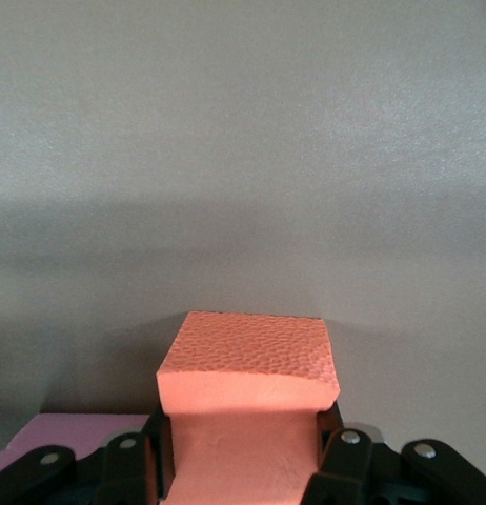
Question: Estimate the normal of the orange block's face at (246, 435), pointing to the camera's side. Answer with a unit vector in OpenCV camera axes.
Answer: [-0.06, 0.14, -0.99]

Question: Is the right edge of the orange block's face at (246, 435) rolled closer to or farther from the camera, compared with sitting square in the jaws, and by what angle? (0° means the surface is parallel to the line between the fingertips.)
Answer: 1 degree farther.

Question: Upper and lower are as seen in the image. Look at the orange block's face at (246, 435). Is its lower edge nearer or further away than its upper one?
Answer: Further away.

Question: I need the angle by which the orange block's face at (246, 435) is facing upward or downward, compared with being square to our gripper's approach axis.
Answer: 2 degrees down.

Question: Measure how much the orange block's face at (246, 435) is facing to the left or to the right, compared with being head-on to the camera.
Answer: 3 degrees left.

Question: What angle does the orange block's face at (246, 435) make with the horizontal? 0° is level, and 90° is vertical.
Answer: 1 degree.

